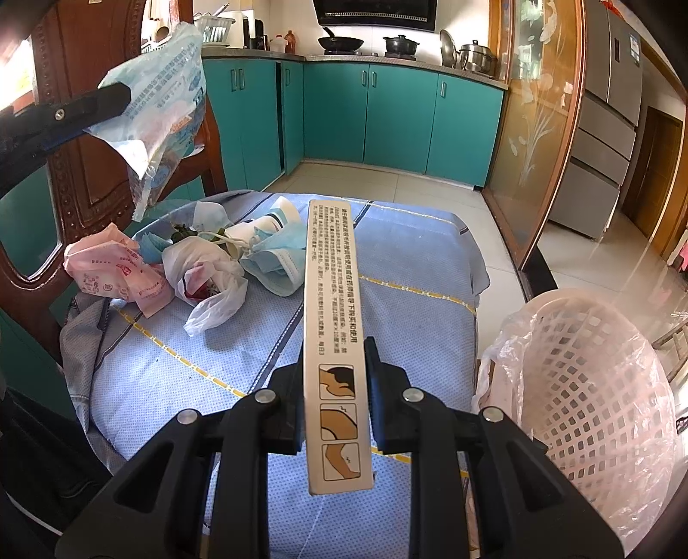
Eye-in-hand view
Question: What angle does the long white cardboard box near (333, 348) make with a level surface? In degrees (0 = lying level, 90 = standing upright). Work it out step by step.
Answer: Ends: upper (329, 199); lower (340, 494)
Axis, lower to upper (right, down, forward): (-0.05, -0.86, 0.51)
Up: (0.01, -0.74, -0.68)
Result: 17 degrees

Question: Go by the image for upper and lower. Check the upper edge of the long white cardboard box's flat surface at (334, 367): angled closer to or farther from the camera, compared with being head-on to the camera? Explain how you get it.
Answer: Normal (right, down, forward): (0.19, -0.51, -0.84)
Result: farther from the camera

